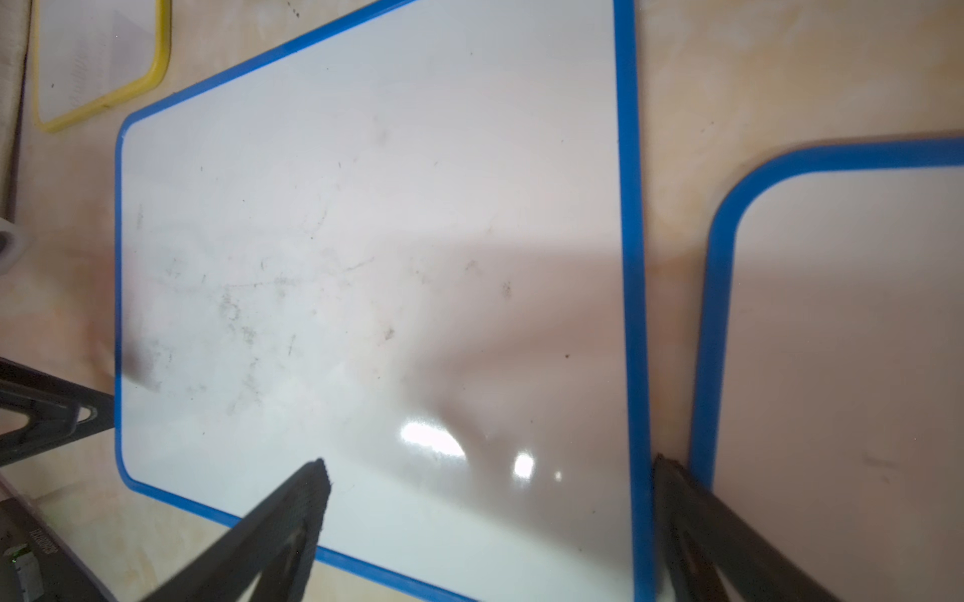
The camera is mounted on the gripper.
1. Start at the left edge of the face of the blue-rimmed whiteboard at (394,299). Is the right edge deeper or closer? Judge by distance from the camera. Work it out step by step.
Normal (right, down, forward): (-0.40, 0.01, -0.92)
Result: Closer.
